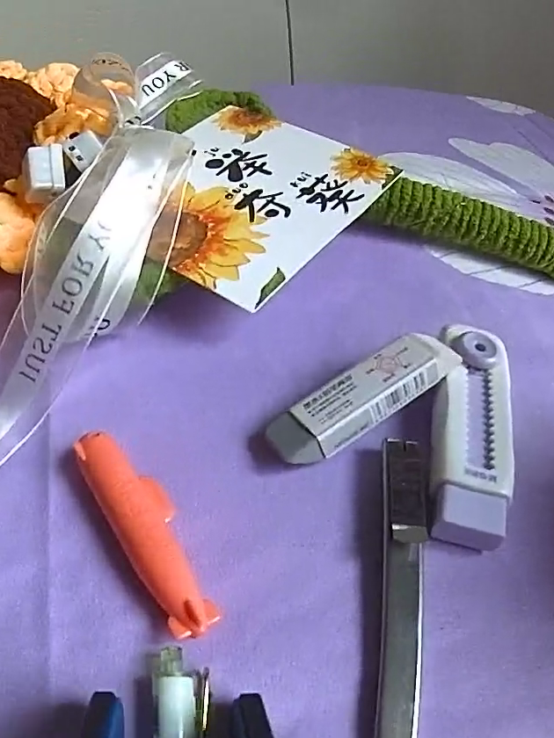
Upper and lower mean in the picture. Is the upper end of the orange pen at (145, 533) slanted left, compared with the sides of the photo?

yes

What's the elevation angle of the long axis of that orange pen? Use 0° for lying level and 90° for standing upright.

5 deg

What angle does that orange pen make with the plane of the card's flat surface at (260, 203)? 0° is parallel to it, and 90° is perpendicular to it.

5 deg

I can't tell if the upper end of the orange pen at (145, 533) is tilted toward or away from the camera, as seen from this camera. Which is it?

away

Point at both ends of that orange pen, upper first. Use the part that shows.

(90, 431) and (200, 635)

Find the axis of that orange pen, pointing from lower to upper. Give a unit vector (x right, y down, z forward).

[-0.53, -0.68, 0.50]

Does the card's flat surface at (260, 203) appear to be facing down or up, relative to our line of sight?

up

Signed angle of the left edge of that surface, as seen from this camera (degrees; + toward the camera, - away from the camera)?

3

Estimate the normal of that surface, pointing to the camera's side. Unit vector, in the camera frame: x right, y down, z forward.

[0.07, -0.54, -0.84]

